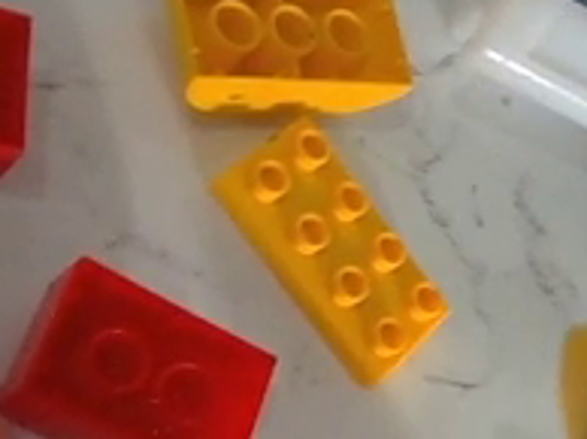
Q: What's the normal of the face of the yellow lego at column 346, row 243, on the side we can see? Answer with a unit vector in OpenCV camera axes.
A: (0.45, -0.28, -0.85)
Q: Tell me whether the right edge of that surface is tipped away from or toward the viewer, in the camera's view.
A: away from the viewer
